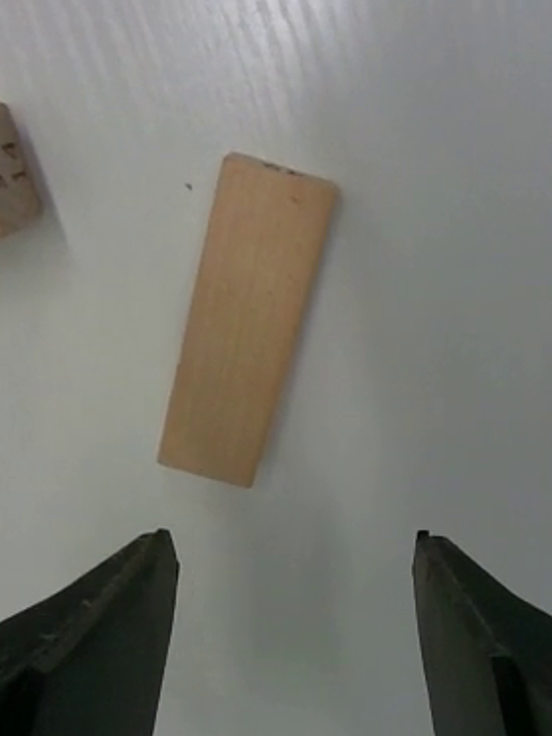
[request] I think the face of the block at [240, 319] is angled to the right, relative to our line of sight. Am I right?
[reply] No
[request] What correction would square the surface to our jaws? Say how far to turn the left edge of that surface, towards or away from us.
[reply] Turn it towards us by 4°
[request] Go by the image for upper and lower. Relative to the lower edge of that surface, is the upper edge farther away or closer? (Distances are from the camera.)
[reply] Closer
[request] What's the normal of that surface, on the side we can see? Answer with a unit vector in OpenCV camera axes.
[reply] (-0.13, 0.32, -0.94)
